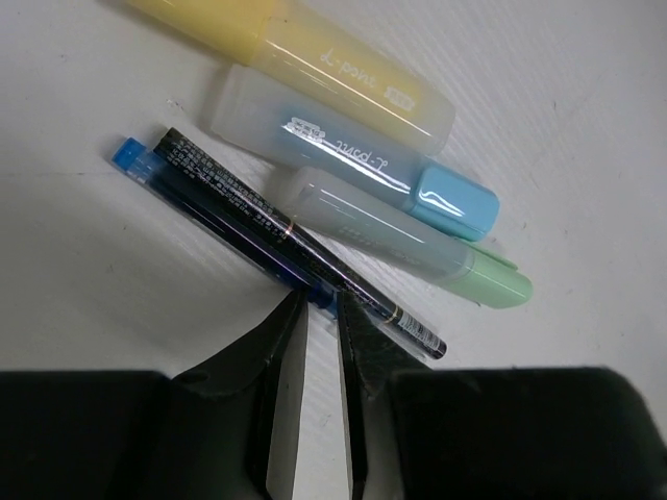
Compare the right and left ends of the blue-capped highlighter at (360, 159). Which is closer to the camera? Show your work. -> Ends: left (222, 93); right (494, 223)
Axis, right to left (right, down, forward): (-0.87, -0.31, -0.39)
Result: left
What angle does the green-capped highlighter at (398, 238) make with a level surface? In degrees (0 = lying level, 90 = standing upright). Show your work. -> Ends: left (276, 181); right (528, 300)
Axis, right to left (right, down, forward): (-0.83, -0.34, -0.44)
Up: (0.40, 0.19, -0.90)
Result: 0 degrees
